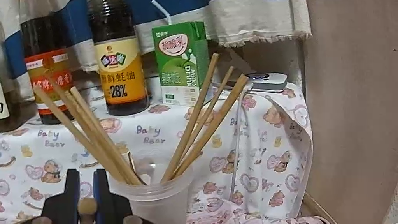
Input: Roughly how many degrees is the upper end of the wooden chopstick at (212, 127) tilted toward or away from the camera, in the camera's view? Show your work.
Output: Ends: upper (245, 75); lower (175, 176)
Axis, lower to upper (right, down, forward): x=0.54, y=-0.80, z=-0.28
Result: Toward by 19°.
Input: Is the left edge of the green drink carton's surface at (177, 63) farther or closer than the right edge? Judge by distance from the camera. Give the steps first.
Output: Normal (right, down, forward): x=-0.48, y=0.28, z=-0.83
Result: Farther.
